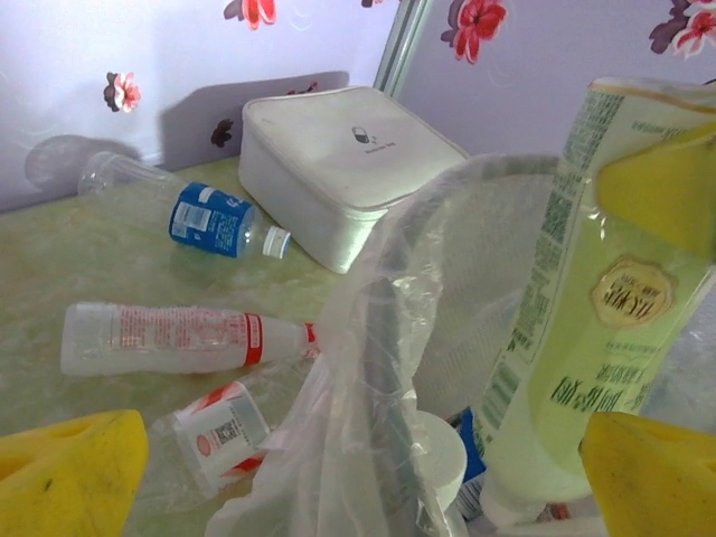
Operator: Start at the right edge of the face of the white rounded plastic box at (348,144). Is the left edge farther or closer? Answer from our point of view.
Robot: Closer.
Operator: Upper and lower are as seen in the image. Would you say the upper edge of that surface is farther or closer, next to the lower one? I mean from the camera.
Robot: Farther.
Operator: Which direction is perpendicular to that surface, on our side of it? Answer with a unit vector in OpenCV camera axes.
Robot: (0.29, -0.66, -0.69)
